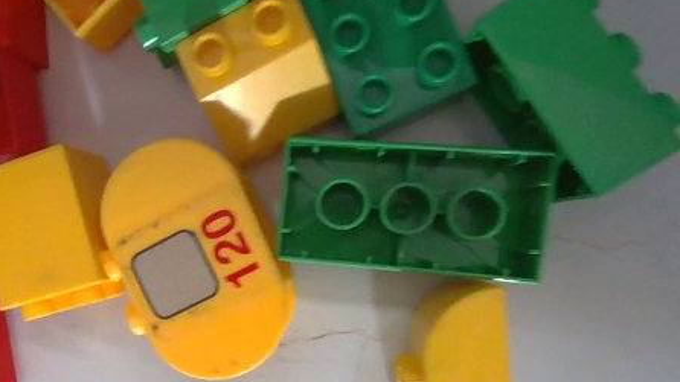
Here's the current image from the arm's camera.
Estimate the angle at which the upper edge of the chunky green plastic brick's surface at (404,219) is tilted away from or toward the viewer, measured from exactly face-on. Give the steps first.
Normal (right, down, forward): [0.00, -0.07, -1.00]
Result: 2° away
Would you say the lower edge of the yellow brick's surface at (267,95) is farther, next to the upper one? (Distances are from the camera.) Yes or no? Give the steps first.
Normal (right, down, forward): [0.29, 0.61, -0.74]
Result: yes
